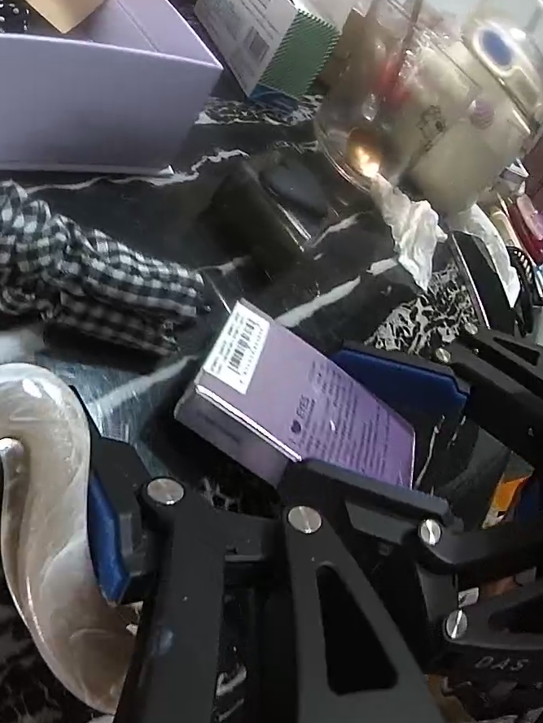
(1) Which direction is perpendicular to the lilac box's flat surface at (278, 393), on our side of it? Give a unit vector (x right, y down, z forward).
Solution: [0.52, -0.60, -0.61]
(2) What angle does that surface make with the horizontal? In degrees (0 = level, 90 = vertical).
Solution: 14°
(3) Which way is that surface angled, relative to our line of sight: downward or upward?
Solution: up
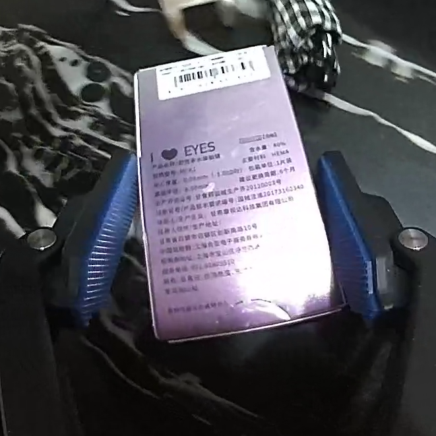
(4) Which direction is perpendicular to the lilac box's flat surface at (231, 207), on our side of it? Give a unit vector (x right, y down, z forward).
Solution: [-0.09, -0.33, -0.94]
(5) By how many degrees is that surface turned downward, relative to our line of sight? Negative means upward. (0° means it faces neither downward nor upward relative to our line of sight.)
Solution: -21
